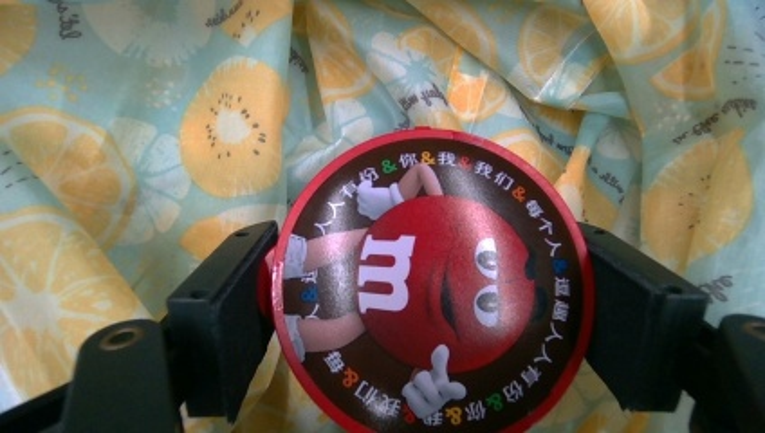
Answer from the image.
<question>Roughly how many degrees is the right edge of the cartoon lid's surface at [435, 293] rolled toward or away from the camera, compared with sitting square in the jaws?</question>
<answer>0 degrees</answer>
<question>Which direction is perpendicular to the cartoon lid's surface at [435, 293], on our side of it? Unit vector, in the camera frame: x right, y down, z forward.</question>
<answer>x=0.01, y=-0.09, z=-1.00</answer>
